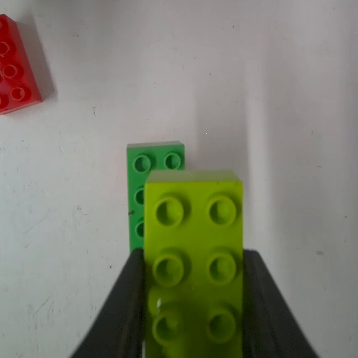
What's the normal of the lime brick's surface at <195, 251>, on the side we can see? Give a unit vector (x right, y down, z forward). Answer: (0.06, 0.20, -0.98)
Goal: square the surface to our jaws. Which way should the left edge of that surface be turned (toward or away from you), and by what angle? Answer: turn it 6° away from me
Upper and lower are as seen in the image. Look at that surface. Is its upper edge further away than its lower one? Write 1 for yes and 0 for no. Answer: 0
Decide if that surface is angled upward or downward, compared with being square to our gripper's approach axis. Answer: up
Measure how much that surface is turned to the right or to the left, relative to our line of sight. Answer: 7° right
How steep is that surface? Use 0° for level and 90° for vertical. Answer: 7°
